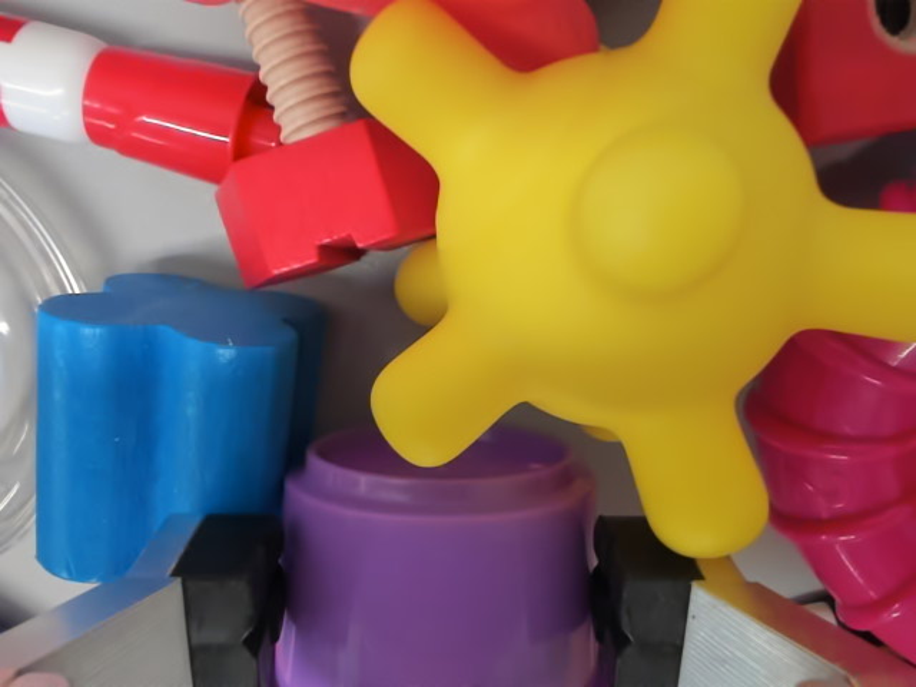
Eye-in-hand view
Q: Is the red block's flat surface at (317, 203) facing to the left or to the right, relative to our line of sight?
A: left
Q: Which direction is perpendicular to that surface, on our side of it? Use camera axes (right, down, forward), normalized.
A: (-0.13, 0.12, -0.98)
